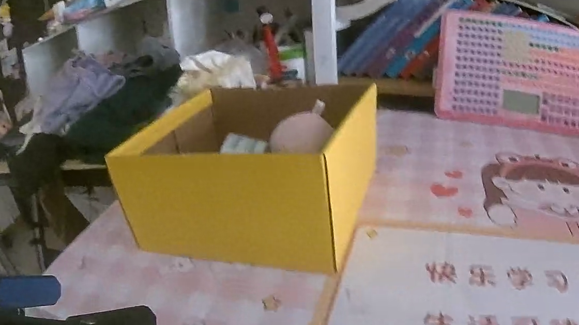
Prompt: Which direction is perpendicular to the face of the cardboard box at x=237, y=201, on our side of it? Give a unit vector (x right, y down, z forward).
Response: (-0.34, 0.46, -0.82)

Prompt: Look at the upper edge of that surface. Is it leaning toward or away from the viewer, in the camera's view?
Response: Toward the viewer

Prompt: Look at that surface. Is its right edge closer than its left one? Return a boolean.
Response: True

